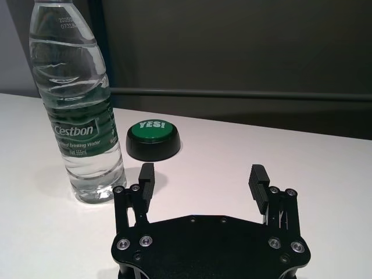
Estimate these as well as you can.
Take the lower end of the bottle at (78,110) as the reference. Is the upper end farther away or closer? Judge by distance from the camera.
Closer.
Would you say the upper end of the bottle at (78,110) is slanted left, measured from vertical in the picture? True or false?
True.
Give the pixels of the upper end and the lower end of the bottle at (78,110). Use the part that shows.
(47,0) and (105,201)
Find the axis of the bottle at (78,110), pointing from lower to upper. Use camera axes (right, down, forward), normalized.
(-0.02, -0.86, -0.52)
